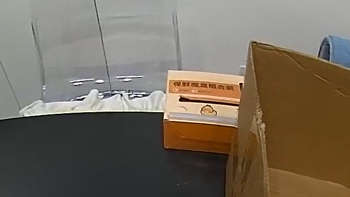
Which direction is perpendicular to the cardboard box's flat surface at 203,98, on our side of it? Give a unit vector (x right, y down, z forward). x=0.00, y=-0.78, z=-0.63
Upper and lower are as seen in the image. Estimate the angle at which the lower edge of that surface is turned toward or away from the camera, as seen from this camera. 51 degrees toward
